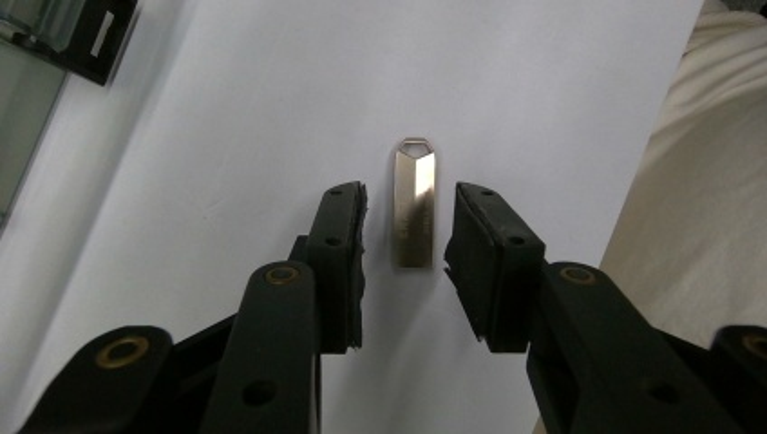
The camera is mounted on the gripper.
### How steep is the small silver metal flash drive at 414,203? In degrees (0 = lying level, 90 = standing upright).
1 degree

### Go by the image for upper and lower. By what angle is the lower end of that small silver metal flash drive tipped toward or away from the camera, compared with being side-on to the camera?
3 degrees toward

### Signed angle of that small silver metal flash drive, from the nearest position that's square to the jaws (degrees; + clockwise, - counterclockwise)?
2

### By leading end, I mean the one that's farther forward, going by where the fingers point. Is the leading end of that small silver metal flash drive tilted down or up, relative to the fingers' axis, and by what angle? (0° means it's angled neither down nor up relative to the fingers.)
72 degrees up

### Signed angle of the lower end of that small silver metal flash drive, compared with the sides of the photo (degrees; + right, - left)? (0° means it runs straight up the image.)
-2

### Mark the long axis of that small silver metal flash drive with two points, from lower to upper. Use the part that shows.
412,267 and 415,138

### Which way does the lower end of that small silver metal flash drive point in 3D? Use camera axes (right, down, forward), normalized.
x=-0.03, y=1.00, z=-0.01

